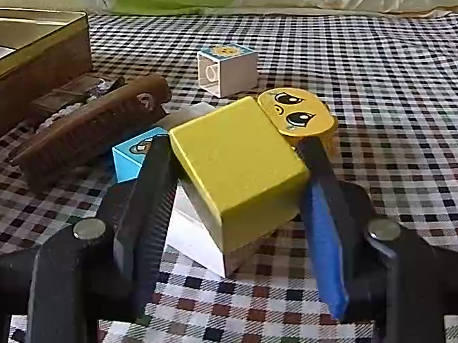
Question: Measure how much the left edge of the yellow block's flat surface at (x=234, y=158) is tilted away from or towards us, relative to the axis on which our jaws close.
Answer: towards by 1°

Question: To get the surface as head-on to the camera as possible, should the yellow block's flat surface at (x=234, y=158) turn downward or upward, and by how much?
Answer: turn it down by 31°

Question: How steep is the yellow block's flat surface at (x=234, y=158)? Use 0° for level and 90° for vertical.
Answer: 26°

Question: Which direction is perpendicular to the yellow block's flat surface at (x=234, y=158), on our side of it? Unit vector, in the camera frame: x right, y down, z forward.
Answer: (0.01, -0.49, -0.87)

